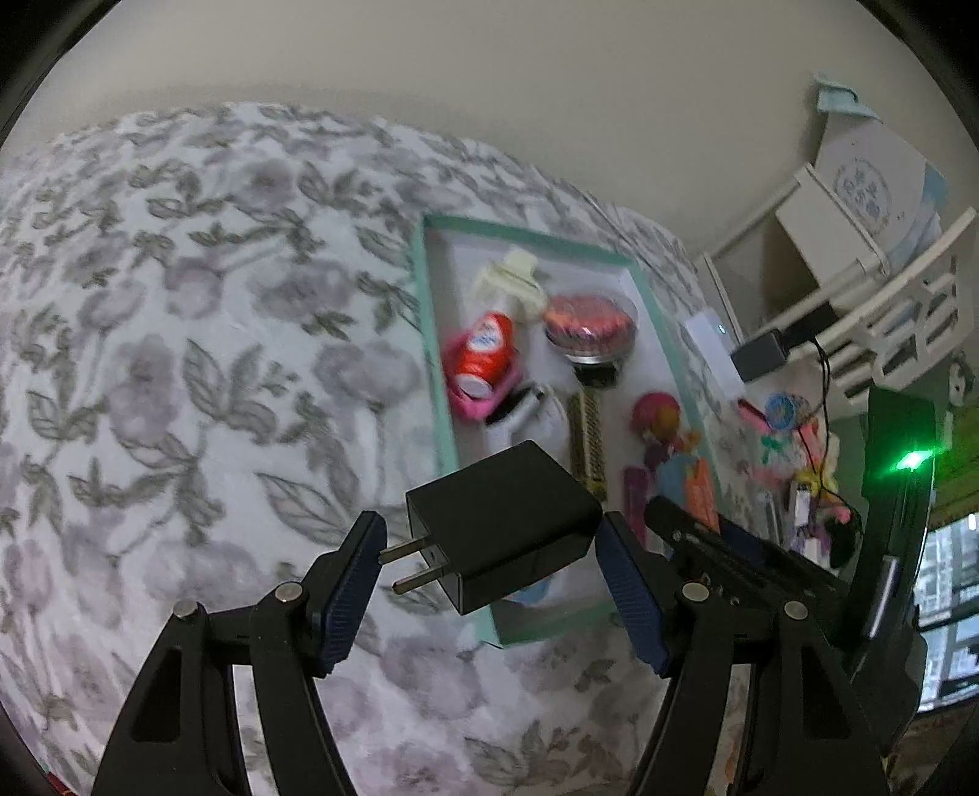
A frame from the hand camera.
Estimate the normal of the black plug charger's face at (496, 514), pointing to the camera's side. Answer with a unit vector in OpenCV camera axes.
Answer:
[0.01, -0.72, -0.69]
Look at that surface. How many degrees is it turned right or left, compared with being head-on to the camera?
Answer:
1 degree right
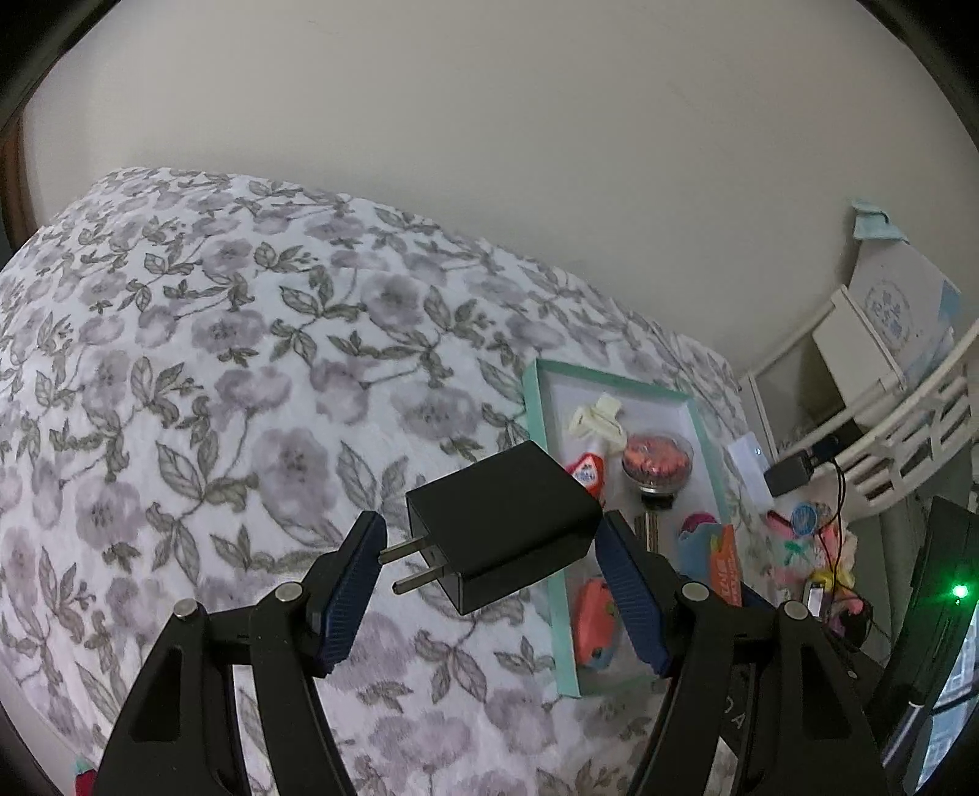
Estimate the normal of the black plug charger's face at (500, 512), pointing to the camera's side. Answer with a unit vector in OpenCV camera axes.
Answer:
[0.04, -0.64, -0.77]
